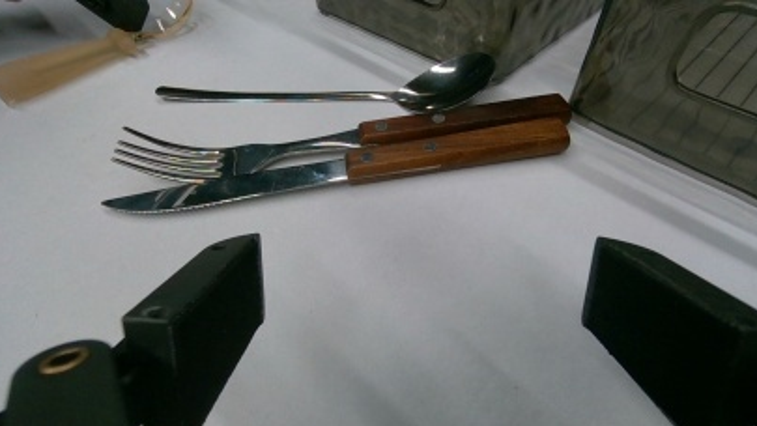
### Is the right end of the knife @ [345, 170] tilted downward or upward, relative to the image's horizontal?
Up.

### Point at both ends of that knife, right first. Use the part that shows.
[568, 131] and [105, 212]

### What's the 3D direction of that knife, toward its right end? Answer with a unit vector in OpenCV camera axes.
[0.99, -0.17, 0.00]

